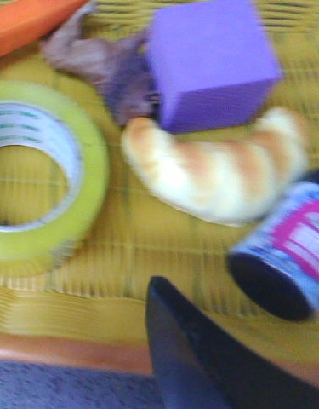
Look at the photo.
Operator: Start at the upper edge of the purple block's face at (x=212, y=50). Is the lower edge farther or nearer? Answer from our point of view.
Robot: Nearer.
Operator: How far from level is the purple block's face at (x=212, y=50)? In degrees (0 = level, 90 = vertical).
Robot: 4°.
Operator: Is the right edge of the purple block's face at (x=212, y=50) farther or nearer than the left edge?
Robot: Farther.
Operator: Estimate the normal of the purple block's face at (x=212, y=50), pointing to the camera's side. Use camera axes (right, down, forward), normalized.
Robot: (0.17, -0.32, -0.93)
